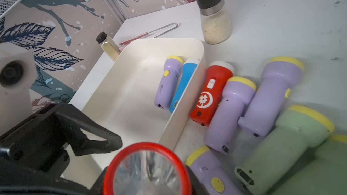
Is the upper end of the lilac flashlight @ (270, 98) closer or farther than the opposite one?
Farther.
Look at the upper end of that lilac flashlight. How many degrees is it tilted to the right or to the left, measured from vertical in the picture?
To the right by 28°.
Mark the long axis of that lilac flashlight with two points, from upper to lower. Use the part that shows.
(292, 57) and (251, 134)
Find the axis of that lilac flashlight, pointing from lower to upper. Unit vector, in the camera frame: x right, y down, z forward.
x=0.54, y=-0.82, z=0.18
